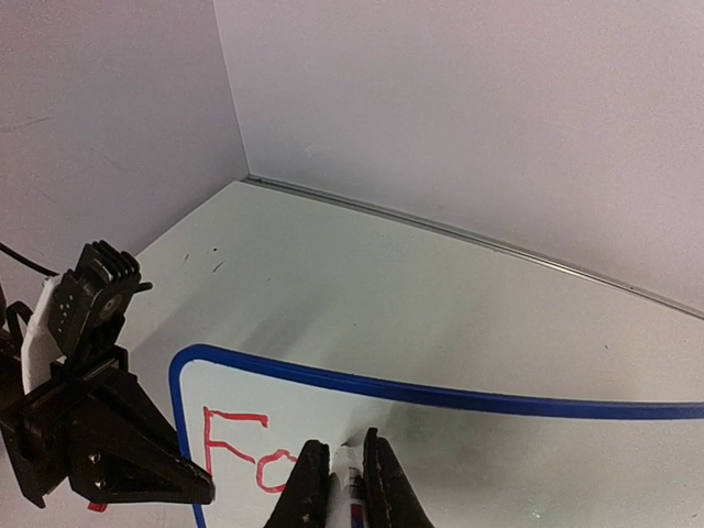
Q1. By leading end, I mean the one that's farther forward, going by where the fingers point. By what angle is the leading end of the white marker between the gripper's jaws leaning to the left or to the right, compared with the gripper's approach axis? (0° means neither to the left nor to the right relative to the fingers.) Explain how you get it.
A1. Ends: upper (347,444); lower (347,527)
Axis, lower to upper (right, down, forward): x=-0.02, y=-0.08, z=1.00
Fingers: x=-0.02, y=-0.44, z=0.90
Result: 0 degrees.

